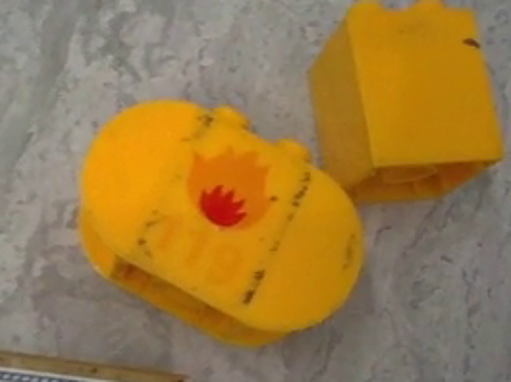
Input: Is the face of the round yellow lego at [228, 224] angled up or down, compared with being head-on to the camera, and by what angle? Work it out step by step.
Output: Normal (right, down, forward): (0.24, -0.28, -0.93)
Result: Up by 14 degrees
